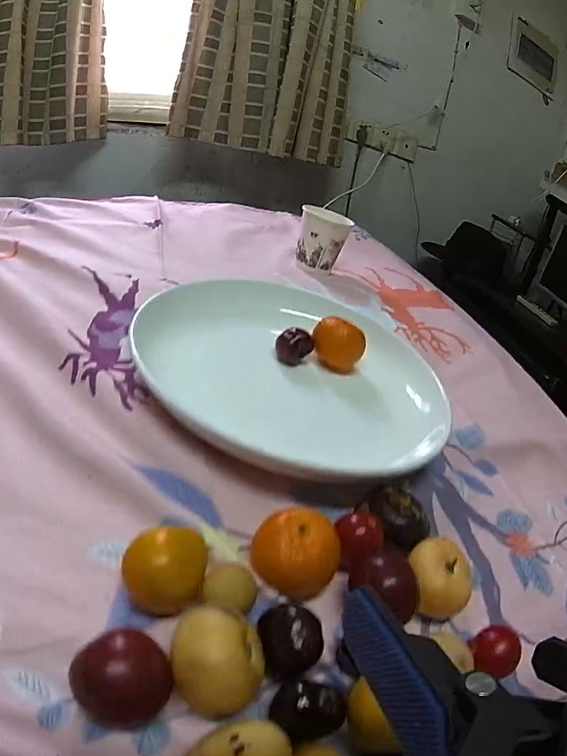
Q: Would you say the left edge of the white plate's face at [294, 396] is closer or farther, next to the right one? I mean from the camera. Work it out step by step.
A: Normal (right, down, forward): x=0.27, y=-0.79, z=-0.55
Result: closer
